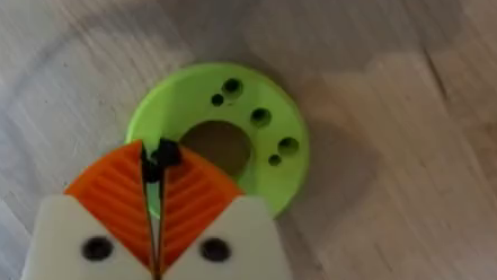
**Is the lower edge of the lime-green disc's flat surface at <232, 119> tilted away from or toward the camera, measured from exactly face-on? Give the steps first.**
Normal (right, down, forward): x=0.14, y=0.29, z=-0.95
Result: away

